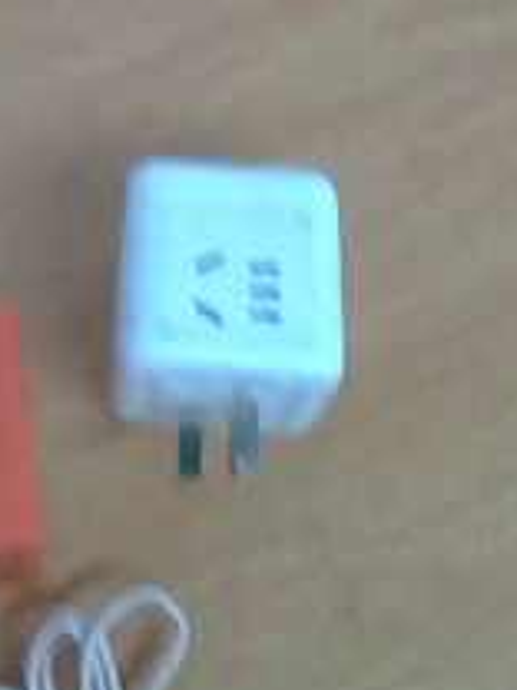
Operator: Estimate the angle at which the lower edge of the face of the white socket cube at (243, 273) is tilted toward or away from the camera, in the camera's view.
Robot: toward the camera by 22 degrees
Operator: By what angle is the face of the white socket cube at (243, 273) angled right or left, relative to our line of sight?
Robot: right by 9 degrees
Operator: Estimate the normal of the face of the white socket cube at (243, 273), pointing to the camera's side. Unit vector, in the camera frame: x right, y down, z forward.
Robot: [0.16, -0.32, -0.93]
